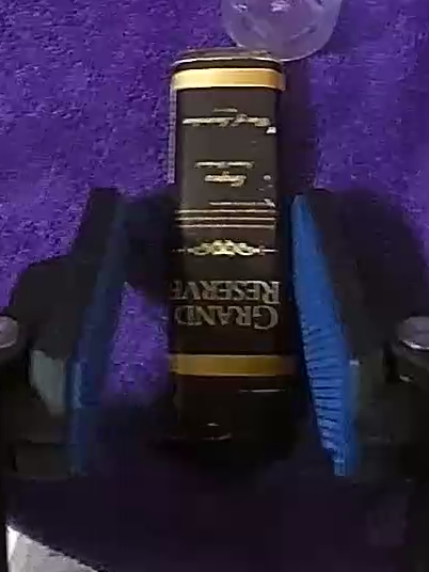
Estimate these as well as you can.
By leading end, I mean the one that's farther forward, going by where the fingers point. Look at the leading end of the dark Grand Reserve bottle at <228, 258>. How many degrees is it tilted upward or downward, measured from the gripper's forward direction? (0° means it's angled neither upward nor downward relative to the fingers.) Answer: 51 degrees upward
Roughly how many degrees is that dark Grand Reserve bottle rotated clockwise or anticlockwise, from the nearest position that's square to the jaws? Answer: 2 degrees anticlockwise
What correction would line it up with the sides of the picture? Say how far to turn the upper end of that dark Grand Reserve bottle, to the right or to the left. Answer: turn it 2 degrees to the right
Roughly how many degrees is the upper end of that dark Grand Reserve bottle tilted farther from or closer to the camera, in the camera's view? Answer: 6 degrees farther from the camera
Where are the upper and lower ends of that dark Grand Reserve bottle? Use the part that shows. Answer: <220, 50> and <235, 464>
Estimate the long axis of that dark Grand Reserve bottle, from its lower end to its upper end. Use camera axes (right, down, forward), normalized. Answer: [-0.03, -1.00, 0.05]
